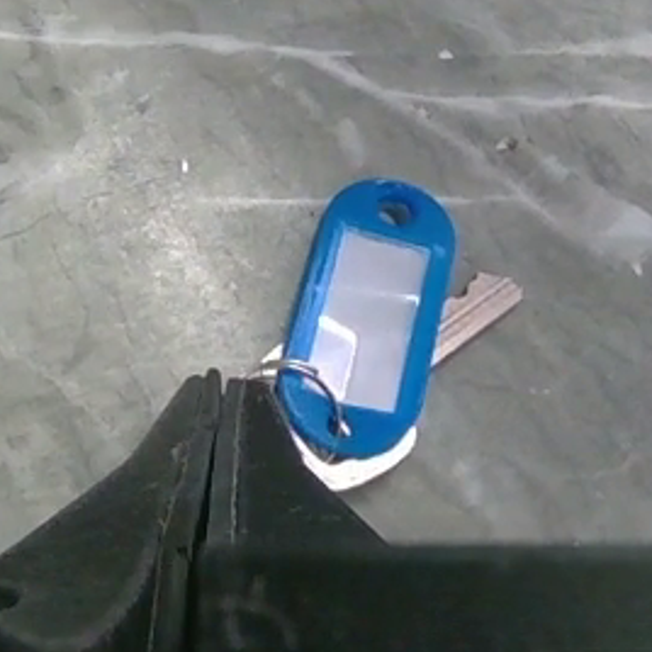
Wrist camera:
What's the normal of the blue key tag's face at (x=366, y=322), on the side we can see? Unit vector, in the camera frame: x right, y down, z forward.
[0.29, -0.30, -0.91]

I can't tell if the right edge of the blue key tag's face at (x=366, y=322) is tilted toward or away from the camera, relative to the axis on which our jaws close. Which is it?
Away

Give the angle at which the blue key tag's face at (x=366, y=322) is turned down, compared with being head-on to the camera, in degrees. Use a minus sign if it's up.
-19

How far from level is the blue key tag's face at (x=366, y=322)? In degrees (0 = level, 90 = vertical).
4°

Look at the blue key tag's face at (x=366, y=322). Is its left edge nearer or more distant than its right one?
Nearer

